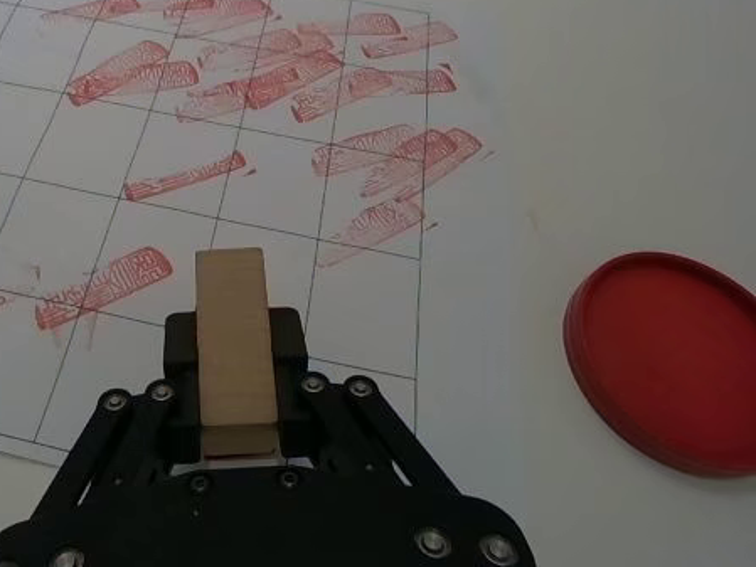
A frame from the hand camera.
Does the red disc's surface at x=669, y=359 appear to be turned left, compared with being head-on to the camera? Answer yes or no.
no

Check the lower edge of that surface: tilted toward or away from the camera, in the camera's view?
toward the camera

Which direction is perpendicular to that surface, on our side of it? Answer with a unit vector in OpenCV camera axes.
(0.28, -0.40, -0.88)

